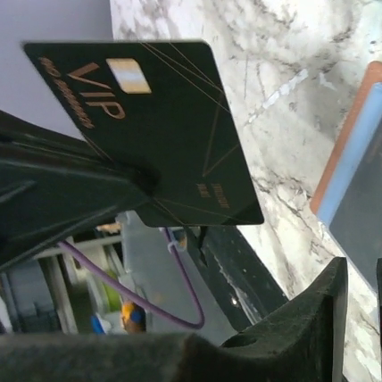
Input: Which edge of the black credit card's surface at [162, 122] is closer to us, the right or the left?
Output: The right edge
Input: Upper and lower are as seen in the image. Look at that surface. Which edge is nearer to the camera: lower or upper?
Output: The upper edge
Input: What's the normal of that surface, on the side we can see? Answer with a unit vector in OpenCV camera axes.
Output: (-0.26, 0.70, -0.67)
